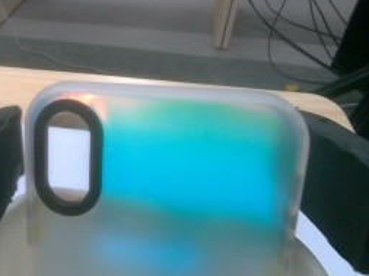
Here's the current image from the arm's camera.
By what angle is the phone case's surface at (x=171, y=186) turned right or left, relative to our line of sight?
right by 4 deg
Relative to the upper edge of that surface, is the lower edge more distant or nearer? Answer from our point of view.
more distant
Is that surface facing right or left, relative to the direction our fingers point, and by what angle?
left by 5 deg
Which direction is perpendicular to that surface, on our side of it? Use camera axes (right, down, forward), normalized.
x=0.10, y=0.31, z=-0.95
